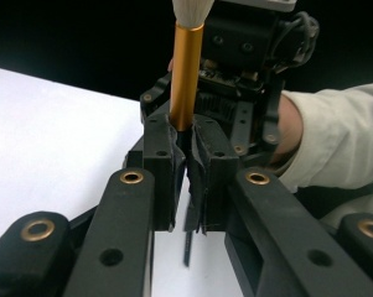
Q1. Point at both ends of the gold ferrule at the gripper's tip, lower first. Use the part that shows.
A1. column 179, row 130 and column 190, row 24

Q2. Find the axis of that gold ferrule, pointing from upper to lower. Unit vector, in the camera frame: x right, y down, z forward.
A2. x=-0.10, y=0.75, z=0.65

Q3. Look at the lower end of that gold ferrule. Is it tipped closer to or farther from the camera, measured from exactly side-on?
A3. farther from the camera

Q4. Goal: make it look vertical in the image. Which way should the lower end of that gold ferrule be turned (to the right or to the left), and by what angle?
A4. turn it to the right by 6 degrees

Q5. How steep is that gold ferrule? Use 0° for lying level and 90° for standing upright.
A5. 79 degrees

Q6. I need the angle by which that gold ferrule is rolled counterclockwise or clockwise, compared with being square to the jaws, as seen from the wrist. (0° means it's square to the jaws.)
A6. clockwise by 2 degrees

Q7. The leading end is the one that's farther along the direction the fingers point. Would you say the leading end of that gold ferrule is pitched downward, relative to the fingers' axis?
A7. yes

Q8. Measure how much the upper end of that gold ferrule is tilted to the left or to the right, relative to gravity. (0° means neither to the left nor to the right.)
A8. to the left by 7 degrees

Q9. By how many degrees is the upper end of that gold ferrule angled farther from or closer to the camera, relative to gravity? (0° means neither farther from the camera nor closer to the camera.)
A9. closer to the camera by 9 degrees

